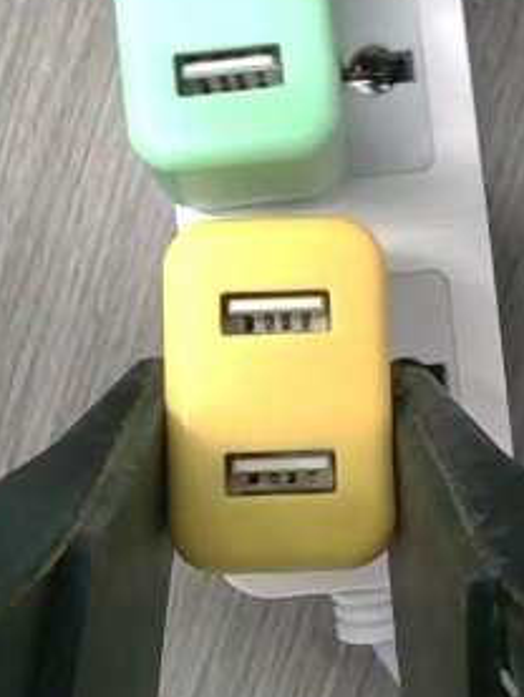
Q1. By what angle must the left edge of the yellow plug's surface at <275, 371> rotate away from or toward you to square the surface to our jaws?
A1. Turn it away from me by 1 degree.

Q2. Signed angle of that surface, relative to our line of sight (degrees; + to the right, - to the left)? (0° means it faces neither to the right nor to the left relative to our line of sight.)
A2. 0

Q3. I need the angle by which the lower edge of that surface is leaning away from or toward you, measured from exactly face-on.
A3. Away by 3 degrees.

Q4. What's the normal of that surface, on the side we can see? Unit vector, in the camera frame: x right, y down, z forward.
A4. x=-0.02, y=0.02, z=-1.00

